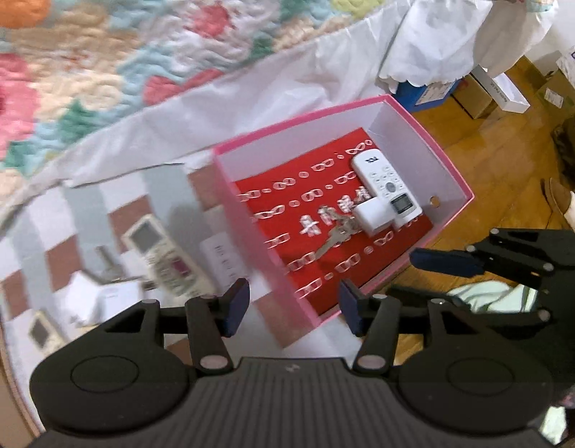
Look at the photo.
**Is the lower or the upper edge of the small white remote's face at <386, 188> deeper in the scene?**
Upper.

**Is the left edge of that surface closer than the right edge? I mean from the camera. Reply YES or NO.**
YES

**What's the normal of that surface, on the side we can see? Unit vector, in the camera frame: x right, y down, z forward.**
(0.11, -0.34, -0.93)

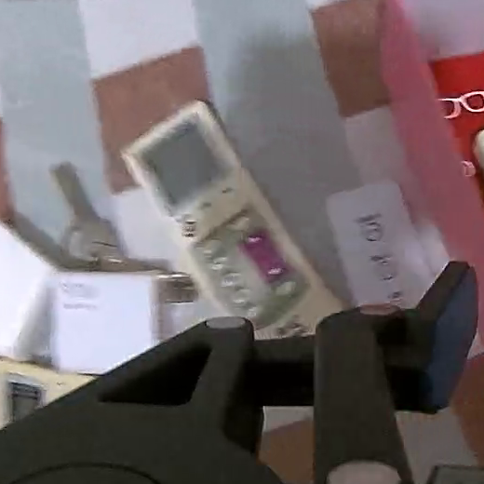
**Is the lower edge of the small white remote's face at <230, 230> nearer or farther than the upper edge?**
Nearer.

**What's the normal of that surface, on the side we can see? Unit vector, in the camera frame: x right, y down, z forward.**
(-0.21, -0.20, -0.96)

